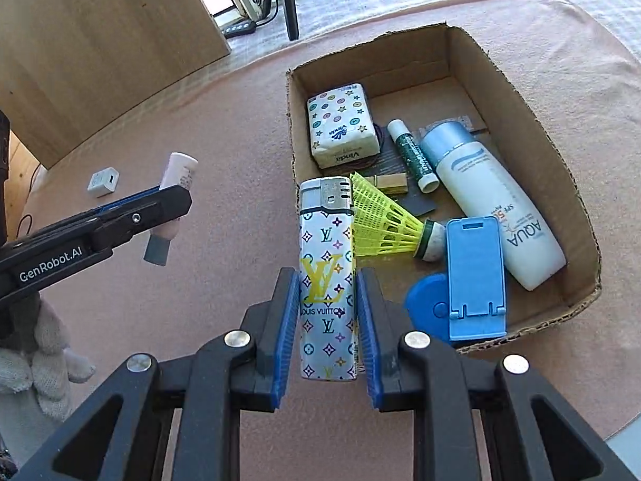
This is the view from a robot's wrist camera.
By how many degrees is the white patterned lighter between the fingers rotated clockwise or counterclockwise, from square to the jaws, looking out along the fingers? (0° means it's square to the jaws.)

counterclockwise by 1 degree

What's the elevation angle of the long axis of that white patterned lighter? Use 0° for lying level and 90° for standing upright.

9 degrees

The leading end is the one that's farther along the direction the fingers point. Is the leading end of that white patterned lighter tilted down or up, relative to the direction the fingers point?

up

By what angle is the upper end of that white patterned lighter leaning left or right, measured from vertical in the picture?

0 degrees

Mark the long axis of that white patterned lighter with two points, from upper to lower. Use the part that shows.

(326, 177) and (327, 381)

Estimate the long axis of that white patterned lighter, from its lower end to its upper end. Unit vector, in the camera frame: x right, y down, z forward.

(0.00, -0.97, 0.23)

